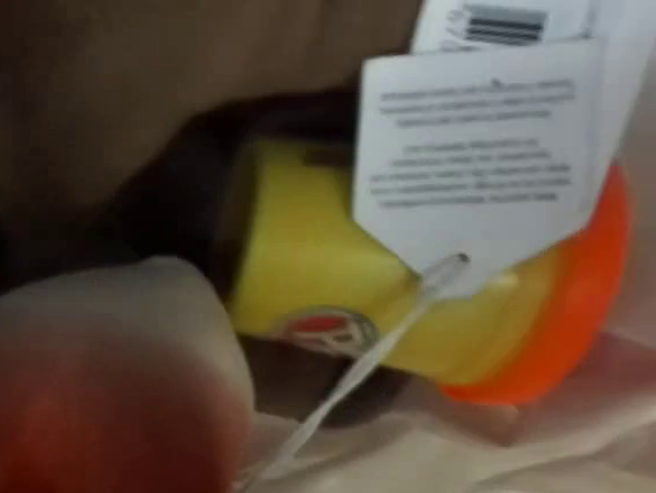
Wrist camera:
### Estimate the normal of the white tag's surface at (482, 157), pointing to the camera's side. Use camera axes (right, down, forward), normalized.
[0.25, 0.14, -0.96]

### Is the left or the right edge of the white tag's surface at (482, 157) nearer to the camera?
left

